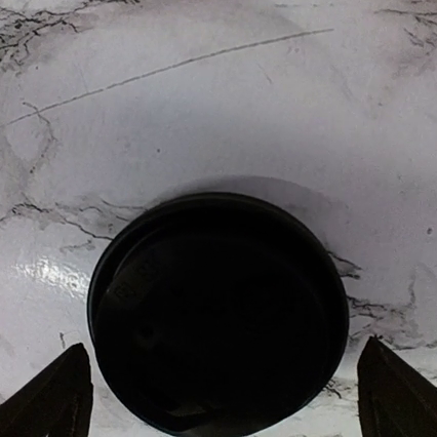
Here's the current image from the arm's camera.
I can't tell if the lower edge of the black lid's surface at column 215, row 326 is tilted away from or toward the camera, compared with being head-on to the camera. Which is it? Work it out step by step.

Normal (right, down, forward): x=-0.09, y=0.14, z=-0.99
Result: away from the camera

